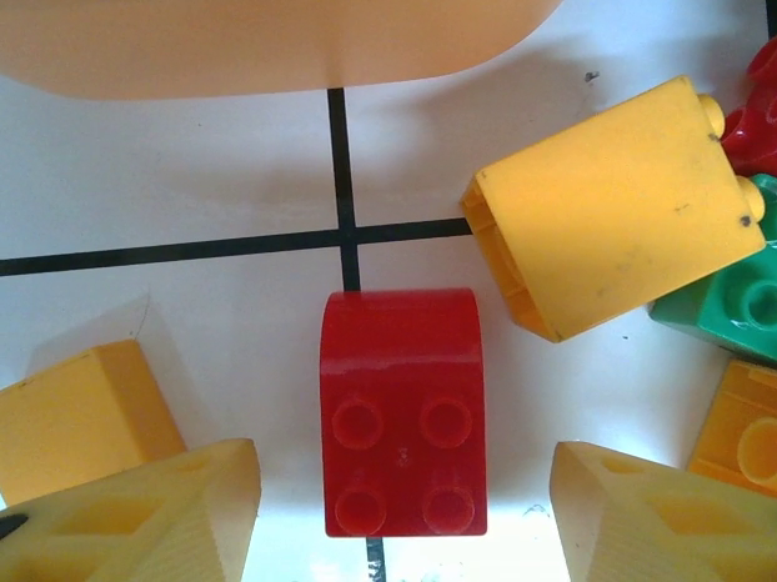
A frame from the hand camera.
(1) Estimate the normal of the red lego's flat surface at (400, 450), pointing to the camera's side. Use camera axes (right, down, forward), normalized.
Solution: (-0.19, 0.01, -0.98)
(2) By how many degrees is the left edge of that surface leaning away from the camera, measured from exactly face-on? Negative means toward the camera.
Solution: 10
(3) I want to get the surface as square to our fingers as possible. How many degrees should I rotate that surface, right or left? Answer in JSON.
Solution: {"turn": "right", "degrees": 11}
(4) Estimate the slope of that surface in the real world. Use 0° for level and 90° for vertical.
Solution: 8°
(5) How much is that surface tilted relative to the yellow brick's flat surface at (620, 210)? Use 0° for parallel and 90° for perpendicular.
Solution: 7°
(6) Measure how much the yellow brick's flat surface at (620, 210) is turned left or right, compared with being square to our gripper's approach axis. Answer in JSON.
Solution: {"direction": "left", "degrees": 2}
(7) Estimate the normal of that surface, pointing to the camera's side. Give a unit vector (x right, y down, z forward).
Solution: (-0.06, 0.02, -1.00)
